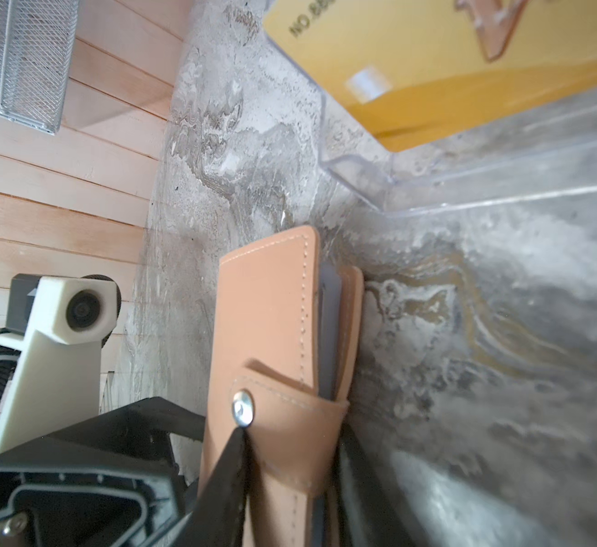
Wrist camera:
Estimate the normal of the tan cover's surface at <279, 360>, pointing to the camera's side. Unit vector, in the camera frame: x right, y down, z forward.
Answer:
[-0.68, -0.23, -0.70]
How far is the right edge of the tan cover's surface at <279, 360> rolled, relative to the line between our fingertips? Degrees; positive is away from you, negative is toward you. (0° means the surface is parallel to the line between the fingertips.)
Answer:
-45
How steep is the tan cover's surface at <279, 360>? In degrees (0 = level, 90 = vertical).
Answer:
10°
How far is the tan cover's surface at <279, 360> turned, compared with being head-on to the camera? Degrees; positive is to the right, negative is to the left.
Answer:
-46
